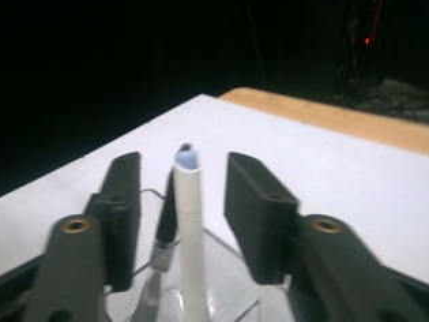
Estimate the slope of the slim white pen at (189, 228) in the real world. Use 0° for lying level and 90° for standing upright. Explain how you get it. Ends: lower (196, 321); upper (184, 146)
Axis, upper to lower (right, down, forward): (0.05, 0.99, 0.16)
Up: (-0.07, -0.82, -0.57)
Result: 64 degrees
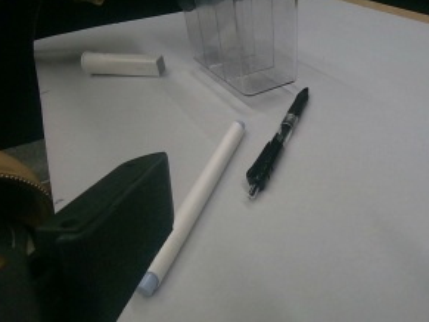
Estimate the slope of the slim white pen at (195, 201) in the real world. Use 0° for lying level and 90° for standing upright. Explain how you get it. Ends: upper (240, 121); lower (144, 294)
Axis, lower to upper (right, down, forward): (0.36, -0.65, 0.66)
Up: (-0.17, -0.76, -0.63)
Result: 1 degree
